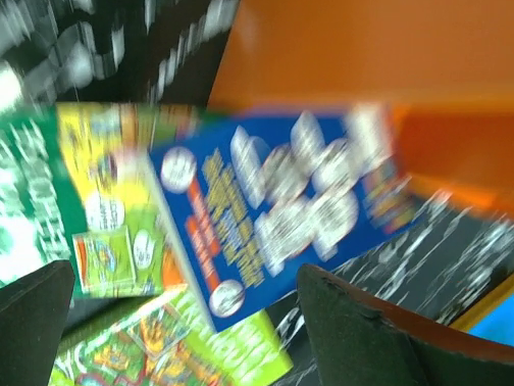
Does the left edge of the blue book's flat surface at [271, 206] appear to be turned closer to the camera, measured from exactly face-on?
Yes.
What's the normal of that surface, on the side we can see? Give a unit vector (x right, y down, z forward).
(0.50, -0.06, -0.86)
